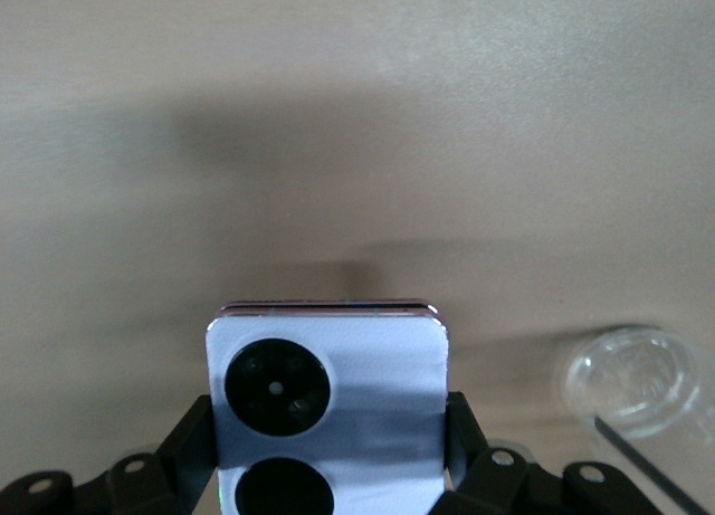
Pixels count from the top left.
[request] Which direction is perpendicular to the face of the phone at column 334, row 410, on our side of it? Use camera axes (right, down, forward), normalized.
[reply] (-0.03, 0.18, -0.98)
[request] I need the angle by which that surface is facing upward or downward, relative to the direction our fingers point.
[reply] Down by 2°
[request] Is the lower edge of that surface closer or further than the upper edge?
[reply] Further
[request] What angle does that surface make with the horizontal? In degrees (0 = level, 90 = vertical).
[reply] 10°
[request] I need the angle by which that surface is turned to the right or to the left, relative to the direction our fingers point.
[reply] Left by 2°
